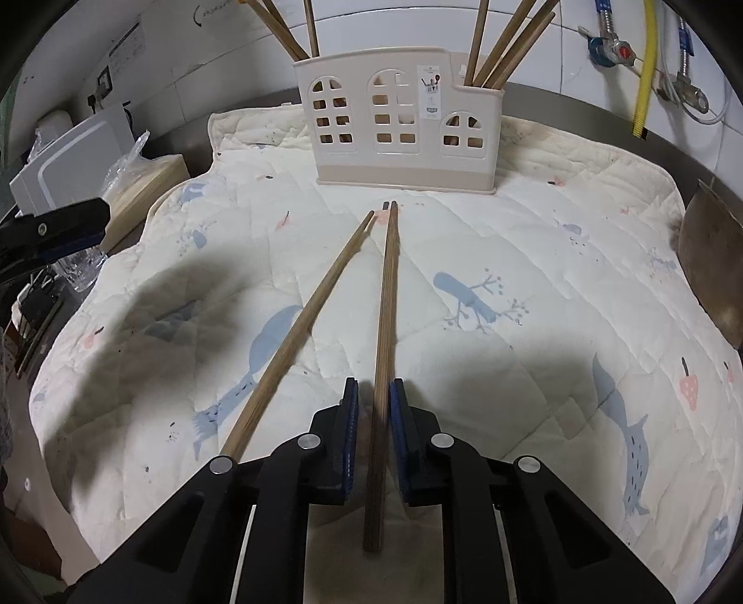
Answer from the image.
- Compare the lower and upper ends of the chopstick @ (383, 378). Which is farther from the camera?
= upper
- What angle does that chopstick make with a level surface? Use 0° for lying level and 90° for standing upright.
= 0 degrees
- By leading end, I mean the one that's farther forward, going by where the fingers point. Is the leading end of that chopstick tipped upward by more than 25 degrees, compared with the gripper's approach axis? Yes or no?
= yes
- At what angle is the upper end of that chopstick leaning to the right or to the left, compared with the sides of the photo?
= 4 degrees right
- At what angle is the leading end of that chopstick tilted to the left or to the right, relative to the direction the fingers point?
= 6 degrees right
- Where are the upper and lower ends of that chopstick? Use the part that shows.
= (394, 201) and (369, 551)
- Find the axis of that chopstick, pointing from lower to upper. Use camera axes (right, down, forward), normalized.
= x=0.08, y=-0.73, z=0.68
